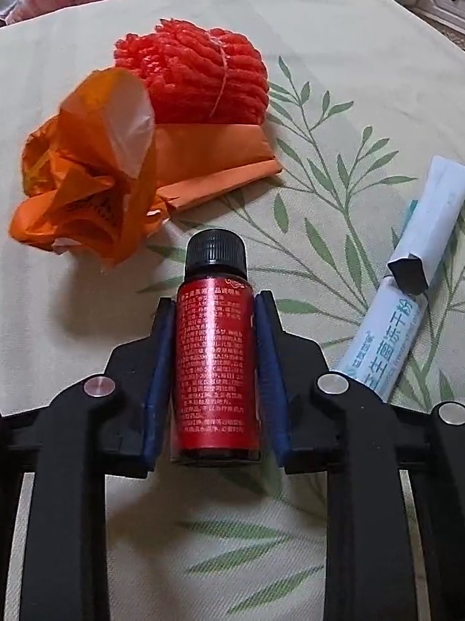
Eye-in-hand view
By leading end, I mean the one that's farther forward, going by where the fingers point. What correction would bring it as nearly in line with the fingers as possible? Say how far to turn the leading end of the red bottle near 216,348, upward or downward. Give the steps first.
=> Ends: upper 214,229; lower 217,465
Axis, lower to upper (right, down, forward): (-0.04, -0.89, 0.45)
Fingers: (-0.05, -0.49, 0.87)
Result: Turn it downward by 34 deg.
